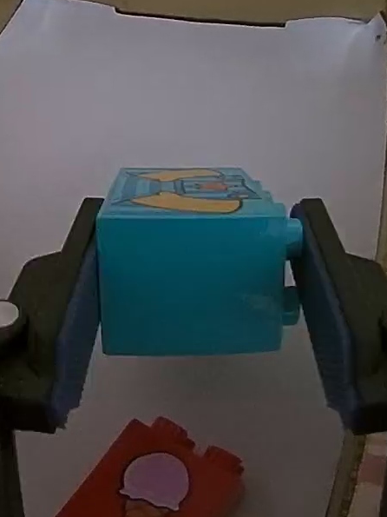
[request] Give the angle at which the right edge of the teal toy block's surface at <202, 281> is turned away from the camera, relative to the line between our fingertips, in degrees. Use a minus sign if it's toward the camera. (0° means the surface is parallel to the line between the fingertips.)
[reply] 1
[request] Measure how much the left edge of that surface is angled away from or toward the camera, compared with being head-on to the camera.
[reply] toward the camera by 1°
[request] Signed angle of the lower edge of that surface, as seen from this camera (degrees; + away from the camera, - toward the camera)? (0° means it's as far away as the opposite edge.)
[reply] 22
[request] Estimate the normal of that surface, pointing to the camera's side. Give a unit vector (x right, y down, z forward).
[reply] (0.01, 0.33, -0.94)
